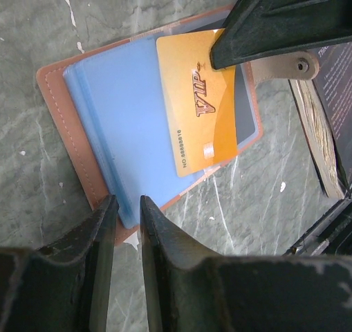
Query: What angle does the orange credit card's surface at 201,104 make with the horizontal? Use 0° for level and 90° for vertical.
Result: 4 deg
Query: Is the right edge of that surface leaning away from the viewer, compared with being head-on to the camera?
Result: yes
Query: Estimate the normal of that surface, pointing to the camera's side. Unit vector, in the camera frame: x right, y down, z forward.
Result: x=0.64, y=0.16, z=-0.75
